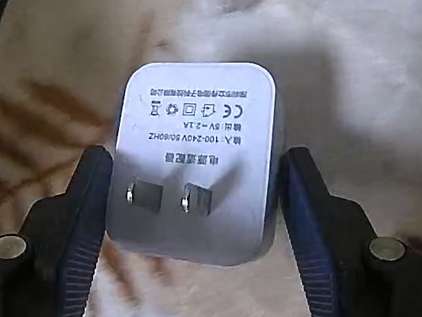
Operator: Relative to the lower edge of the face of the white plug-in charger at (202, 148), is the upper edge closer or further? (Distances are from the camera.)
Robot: further
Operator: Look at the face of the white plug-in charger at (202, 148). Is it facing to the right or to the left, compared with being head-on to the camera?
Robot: to the left
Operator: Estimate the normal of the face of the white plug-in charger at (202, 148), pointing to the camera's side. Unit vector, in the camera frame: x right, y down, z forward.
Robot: (-0.25, -0.12, -0.96)
